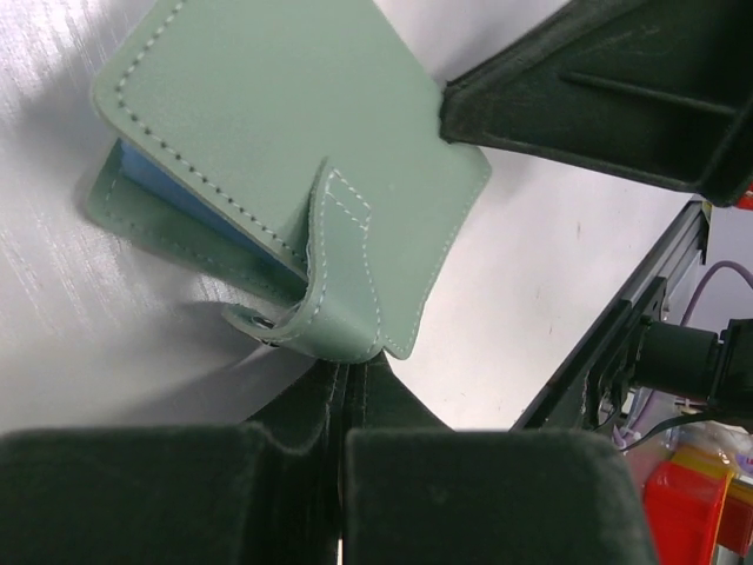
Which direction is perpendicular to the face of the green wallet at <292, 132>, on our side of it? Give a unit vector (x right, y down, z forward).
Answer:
x=0.75, y=0.07, z=-0.65
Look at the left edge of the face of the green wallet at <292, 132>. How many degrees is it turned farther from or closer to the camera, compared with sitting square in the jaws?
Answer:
49 deg closer
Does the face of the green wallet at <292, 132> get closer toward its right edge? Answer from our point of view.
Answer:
No
